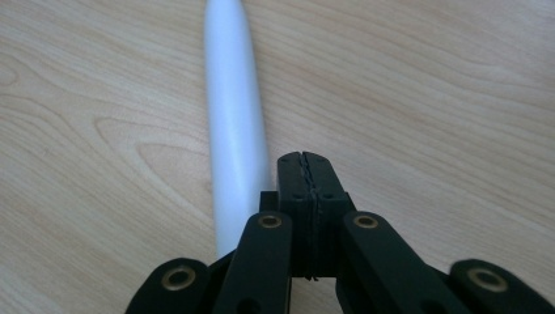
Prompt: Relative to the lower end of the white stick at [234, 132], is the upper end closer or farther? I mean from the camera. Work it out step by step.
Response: Ends: upper [230, 0]; lower [239, 255]
Axis, lower to upper (right, down, forward): x=-0.08, y=-0.96, z=0.26
Result: Farther

